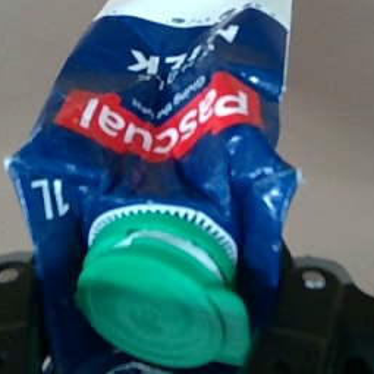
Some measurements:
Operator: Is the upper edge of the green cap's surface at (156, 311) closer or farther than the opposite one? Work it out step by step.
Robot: Normal (right, down, forward): [-0.23, 0.61, -0.76]
Result: Closer
